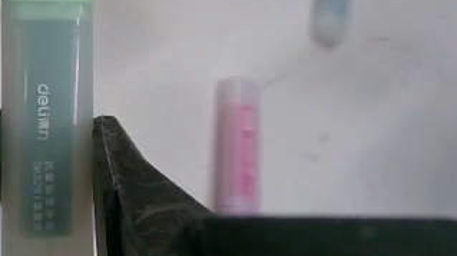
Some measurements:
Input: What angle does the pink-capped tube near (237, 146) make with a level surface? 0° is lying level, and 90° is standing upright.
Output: 7 degrees
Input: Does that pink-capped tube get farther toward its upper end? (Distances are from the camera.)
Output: yes
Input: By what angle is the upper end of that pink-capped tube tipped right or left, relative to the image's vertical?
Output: 0 degrees
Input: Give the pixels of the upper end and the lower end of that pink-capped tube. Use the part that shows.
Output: (236, 78) and (237, 216)
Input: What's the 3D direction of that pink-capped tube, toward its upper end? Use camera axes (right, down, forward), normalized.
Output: (0.01, -0.94, 0.35)
